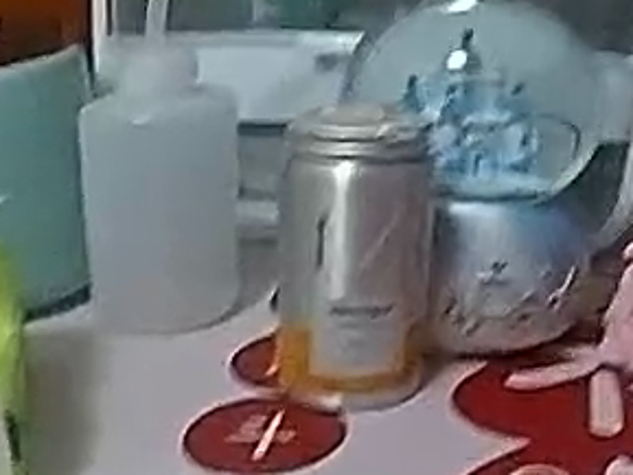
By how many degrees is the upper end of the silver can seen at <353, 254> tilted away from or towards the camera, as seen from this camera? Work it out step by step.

Ends: upper <351, 104>; lower <356, 406>
Axis, lower to upper (right, down, forward): [-0.04, -0.98, -0.20]
Result: Towards the camera by 12 degrees

